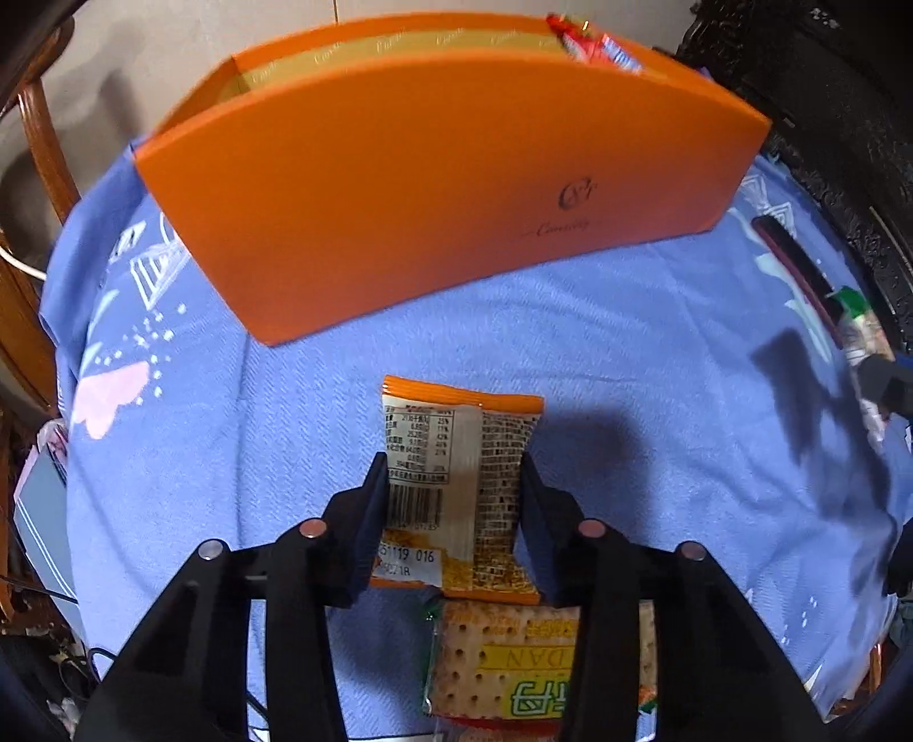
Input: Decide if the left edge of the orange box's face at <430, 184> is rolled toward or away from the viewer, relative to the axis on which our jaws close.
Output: toward
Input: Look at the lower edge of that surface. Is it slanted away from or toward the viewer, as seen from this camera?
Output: away
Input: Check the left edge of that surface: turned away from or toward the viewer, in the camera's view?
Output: toward
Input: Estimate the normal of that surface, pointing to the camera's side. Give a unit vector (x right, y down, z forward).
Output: [0.36, 0.85, -0.39]
